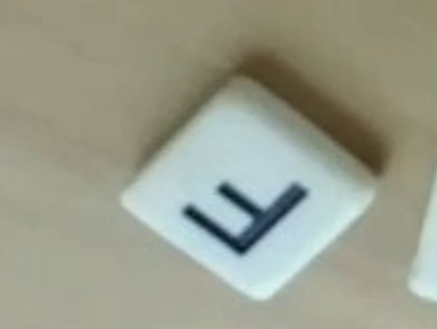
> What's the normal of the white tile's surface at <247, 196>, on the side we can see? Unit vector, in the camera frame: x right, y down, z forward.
(-0.29, 0.52, -0.80)
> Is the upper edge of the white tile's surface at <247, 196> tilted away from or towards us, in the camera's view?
towards us
